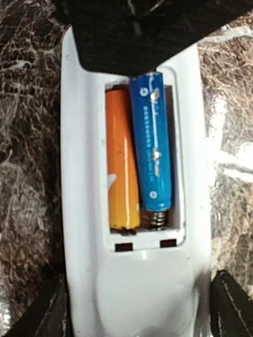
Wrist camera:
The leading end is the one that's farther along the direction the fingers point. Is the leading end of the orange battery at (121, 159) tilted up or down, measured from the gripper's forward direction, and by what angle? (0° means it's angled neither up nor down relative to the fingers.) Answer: 56 deg up.
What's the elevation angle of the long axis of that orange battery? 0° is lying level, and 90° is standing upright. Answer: 2 deg.
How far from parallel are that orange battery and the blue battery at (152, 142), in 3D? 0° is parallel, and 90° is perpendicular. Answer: 7 deg.
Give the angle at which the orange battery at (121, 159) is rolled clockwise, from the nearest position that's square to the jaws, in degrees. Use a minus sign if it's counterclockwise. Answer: -3
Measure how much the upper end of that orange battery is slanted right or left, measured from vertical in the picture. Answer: 3 deg left.
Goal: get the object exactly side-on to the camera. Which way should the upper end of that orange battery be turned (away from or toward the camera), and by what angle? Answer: Turn it 4 deg toward the camera.
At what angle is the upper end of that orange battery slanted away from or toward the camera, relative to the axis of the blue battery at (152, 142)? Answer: 7 deg away from the camera.
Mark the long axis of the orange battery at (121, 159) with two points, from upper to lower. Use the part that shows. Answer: (117, 89) and (126, 229)
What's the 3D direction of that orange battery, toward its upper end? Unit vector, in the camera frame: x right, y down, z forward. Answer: x=-0.06, y=-1.00, z=0.04
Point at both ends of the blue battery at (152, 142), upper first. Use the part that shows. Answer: (148, 73) and (156, 212)
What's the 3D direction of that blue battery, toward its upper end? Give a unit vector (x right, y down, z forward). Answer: x=-0.05, y=-0.99, z=-0.09
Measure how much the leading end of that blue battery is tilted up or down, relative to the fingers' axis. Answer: 64 deg up.
